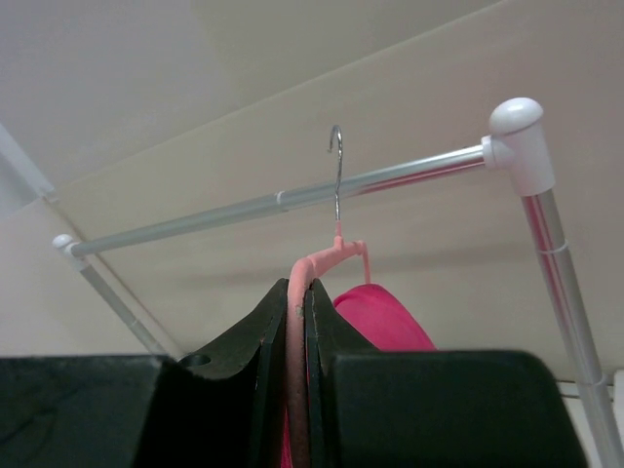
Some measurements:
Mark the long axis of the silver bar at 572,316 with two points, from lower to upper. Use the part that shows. 617,467 and 537,193
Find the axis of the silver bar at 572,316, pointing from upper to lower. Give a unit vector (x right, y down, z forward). [0.47, 0.80, 0.38]
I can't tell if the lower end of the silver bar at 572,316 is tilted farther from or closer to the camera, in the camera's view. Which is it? Farther from the camera
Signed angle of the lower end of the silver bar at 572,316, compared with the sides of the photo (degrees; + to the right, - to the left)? 16
